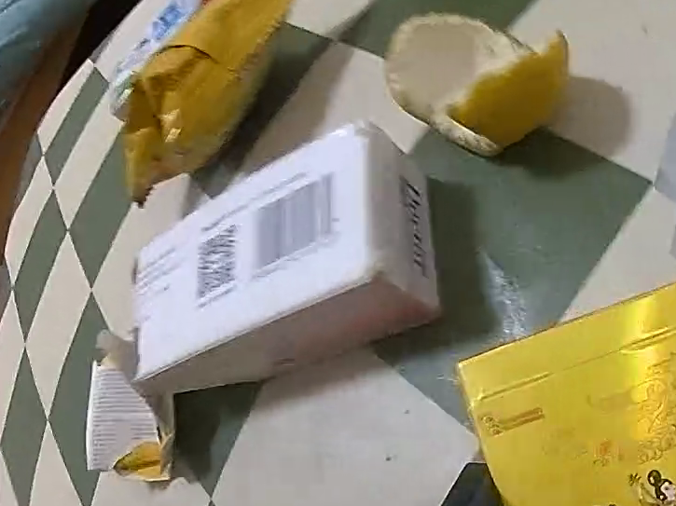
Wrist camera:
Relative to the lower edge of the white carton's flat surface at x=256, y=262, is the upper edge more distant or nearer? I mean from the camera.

more distant

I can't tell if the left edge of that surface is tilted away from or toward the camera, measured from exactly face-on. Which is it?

away

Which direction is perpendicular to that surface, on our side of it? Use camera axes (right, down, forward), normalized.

(-0.58, -0.31, -0.75)

